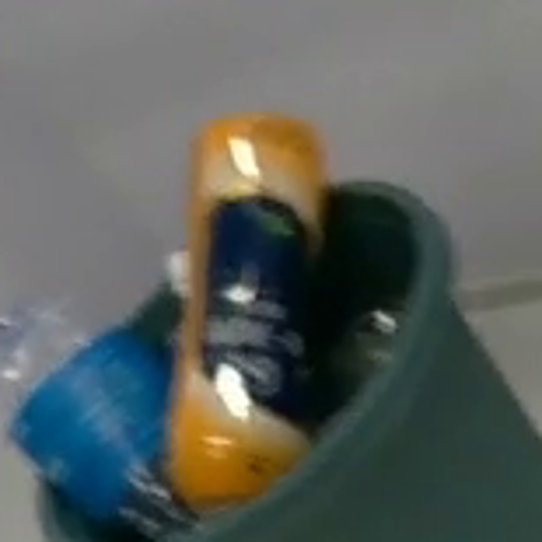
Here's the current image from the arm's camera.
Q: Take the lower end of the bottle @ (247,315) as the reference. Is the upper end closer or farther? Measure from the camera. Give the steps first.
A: Ends: upper (266,113); lower (229,515)
Axis, lower to upper (right, down, forward): (0.08, -0.91, 0.40)
Result: farther
